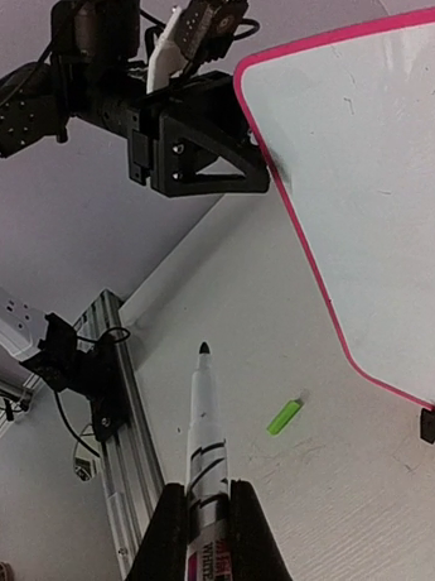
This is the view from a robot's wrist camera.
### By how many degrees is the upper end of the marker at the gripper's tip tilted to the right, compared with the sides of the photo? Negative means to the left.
-1

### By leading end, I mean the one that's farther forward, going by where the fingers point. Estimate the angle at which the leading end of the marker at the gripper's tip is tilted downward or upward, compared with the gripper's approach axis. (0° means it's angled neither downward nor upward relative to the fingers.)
4° up

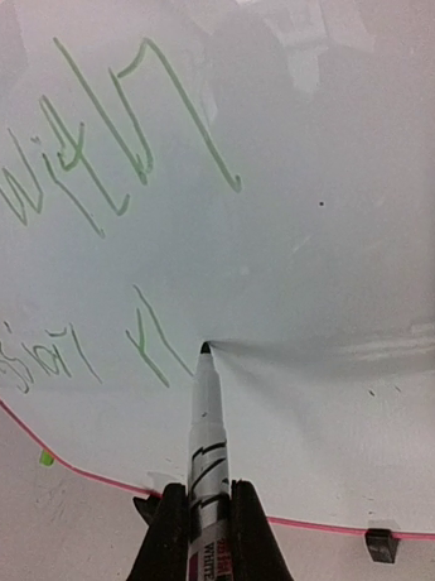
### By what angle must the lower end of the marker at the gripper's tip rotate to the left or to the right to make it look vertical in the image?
turn it 1° left

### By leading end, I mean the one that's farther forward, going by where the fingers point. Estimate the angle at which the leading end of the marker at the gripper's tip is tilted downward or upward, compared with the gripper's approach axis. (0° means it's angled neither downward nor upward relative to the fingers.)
5° down

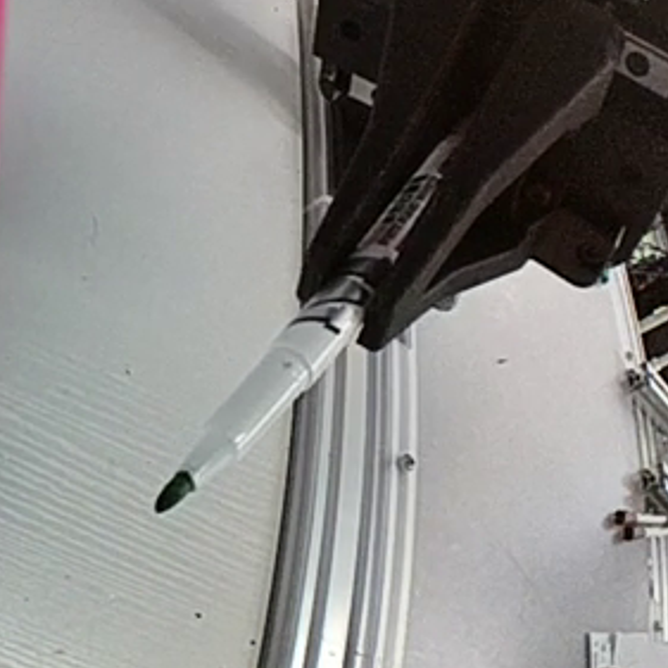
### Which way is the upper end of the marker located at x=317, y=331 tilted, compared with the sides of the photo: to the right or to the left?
right

